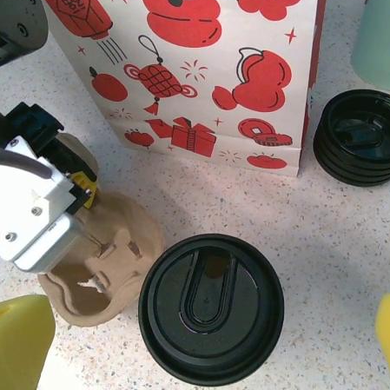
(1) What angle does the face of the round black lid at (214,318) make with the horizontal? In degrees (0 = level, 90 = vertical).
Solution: 2°
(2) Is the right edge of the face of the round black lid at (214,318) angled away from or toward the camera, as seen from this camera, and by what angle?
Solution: Toward the camera by 7°
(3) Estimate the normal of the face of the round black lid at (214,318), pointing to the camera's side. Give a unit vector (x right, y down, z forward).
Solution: [-0.17, -0.44, -0.88]
